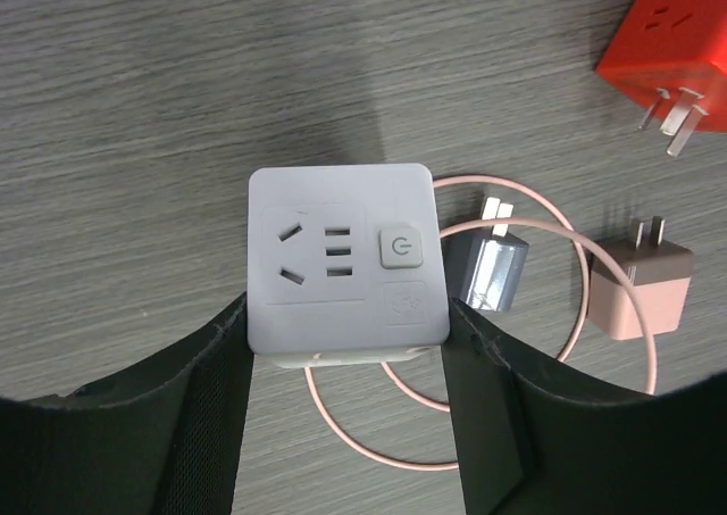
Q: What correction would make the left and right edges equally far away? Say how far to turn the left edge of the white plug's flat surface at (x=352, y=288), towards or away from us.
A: Turn it 1° away from us.
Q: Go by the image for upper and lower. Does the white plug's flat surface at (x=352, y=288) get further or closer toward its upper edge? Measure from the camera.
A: Further.
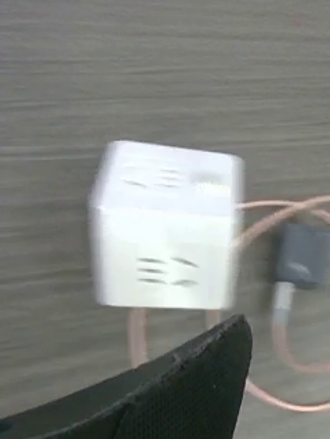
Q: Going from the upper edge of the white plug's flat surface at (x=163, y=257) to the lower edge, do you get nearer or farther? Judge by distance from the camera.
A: Farther.
